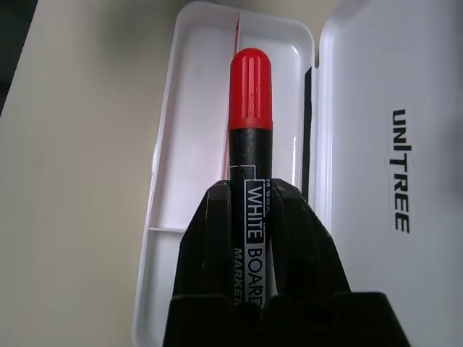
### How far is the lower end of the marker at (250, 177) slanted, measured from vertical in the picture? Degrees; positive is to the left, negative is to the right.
0

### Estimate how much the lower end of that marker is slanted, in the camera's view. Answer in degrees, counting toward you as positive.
7

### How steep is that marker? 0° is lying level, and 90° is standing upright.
4 deg

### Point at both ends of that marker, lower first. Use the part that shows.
(250, 307) and (249, 48)

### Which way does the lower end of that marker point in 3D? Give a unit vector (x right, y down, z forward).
[-0.01, 0.99, -0.11]

